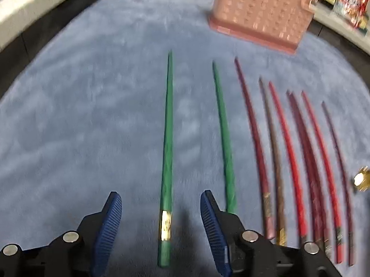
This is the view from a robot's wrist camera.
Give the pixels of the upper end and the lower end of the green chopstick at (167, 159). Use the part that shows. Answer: (170, 50) and (163, 267)
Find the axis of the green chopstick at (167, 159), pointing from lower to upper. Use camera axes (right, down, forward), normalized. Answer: (-0.02, -0.82, 0.57)
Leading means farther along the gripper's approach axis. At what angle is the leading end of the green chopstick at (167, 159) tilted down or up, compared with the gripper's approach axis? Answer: Up by 41 degrees.
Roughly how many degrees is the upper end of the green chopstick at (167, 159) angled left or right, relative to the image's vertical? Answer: Right by 2 degrees.
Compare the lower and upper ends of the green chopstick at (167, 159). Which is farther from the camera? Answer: The upper end.
